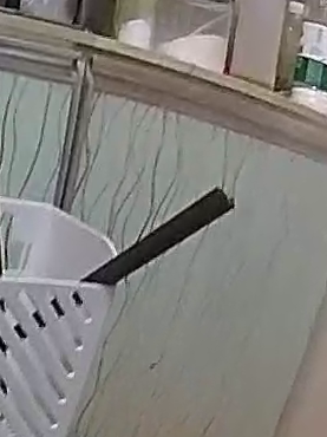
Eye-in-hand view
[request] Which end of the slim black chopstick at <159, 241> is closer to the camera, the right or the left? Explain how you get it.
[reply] Ends: left <88, 287>; right <229, 195>
Axis, right to left (right, down, forward): x=-0.82, y=0.54, z=0.19
Result: Right
